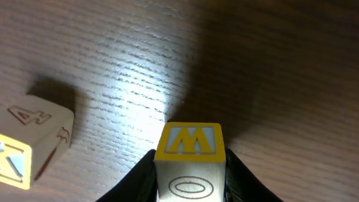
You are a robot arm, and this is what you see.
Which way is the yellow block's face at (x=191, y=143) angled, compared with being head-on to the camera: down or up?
up
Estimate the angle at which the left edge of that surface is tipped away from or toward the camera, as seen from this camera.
away from the camera by 1 degree
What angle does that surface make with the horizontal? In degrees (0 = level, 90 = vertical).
82 degrees
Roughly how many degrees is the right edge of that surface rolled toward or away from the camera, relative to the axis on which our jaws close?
toward the camera by 1 degree
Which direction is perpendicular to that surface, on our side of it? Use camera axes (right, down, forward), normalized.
x=-0.04, y=-0.84, z=-0.53
